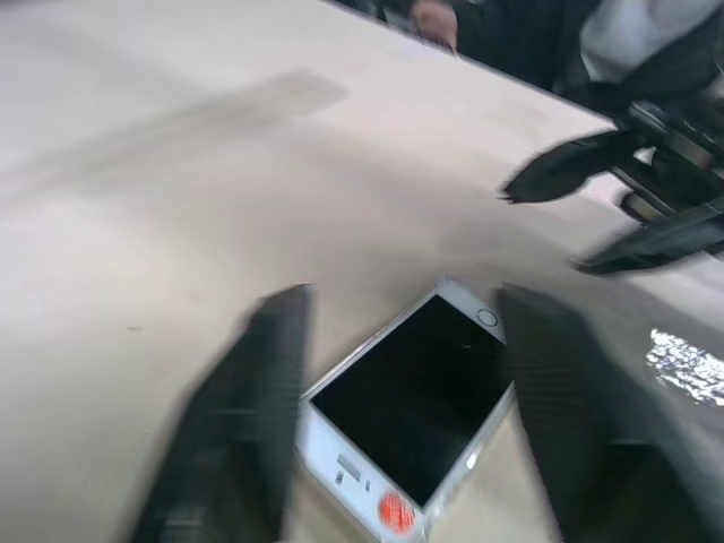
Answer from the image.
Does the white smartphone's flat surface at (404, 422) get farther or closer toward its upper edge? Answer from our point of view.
farther

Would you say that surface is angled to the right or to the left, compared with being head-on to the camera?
to the right

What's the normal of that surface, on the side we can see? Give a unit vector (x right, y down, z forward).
(0.22, -0.74, -0.64)

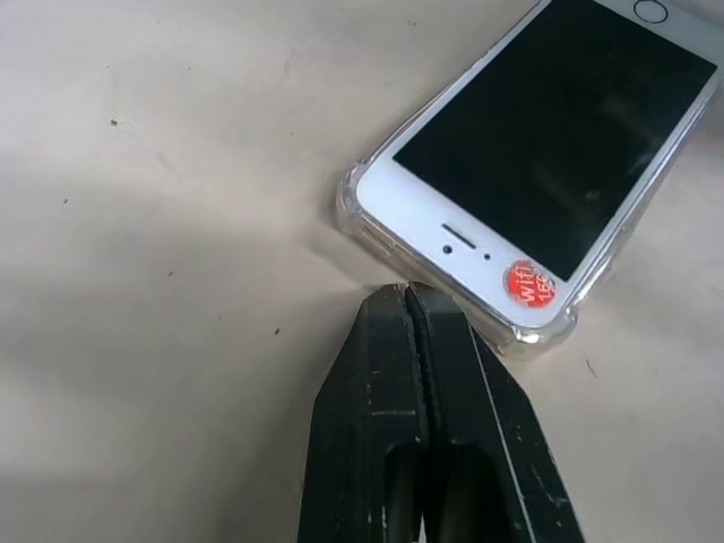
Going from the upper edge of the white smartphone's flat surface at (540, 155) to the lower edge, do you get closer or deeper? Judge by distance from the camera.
closer

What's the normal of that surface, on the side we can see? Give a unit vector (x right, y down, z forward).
(0.07, -0.40, -0.92)

